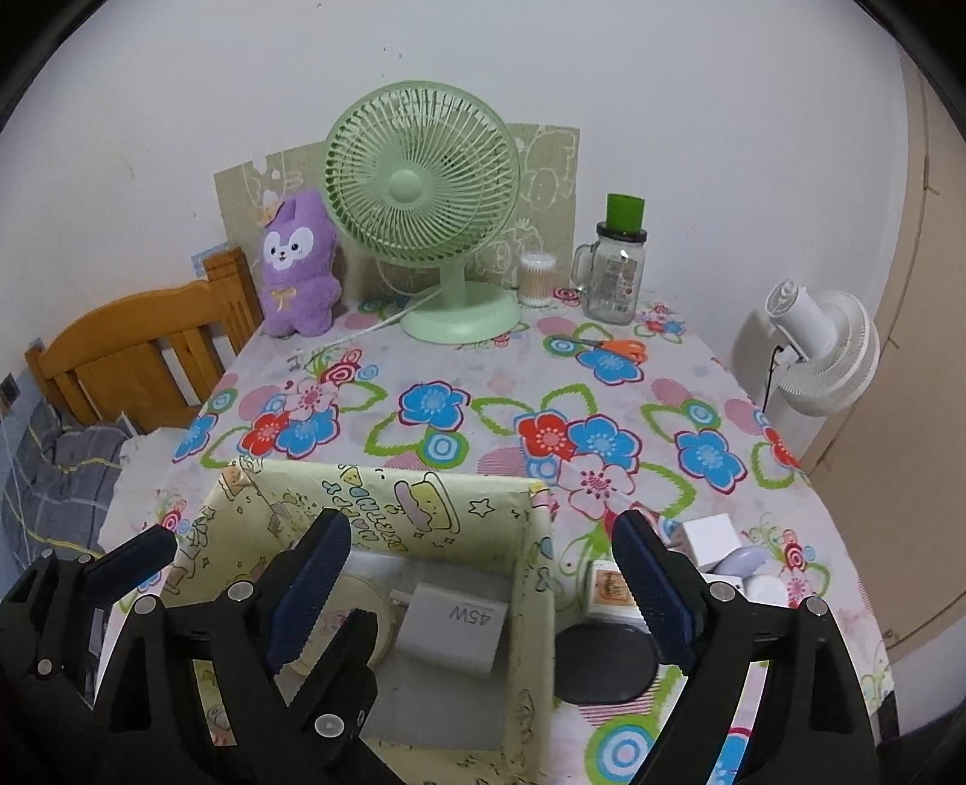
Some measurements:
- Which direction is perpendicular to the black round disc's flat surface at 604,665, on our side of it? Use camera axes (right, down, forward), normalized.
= x=-0.03, y=-0.78, z=-0.62
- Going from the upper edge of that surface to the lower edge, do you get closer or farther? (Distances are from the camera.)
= closer
